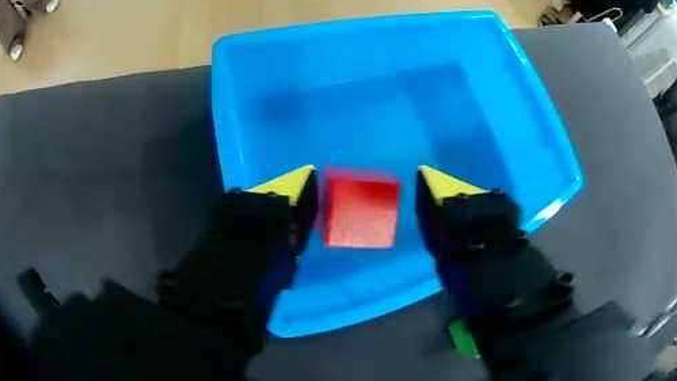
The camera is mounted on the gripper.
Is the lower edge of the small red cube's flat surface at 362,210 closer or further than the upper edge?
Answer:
further
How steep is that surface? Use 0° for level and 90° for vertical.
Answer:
25 degrees
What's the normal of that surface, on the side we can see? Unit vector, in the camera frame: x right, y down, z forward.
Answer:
[0.04, 0.28, -0.96]
